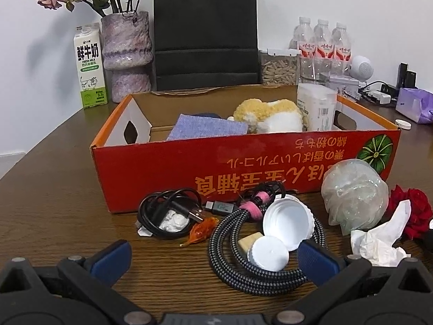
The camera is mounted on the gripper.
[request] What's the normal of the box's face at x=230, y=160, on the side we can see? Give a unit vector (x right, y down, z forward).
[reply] x=0.15, y=0.50, z=-0.85
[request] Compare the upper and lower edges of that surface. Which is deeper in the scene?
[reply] Lower.
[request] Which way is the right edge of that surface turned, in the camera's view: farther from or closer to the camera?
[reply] Farther.
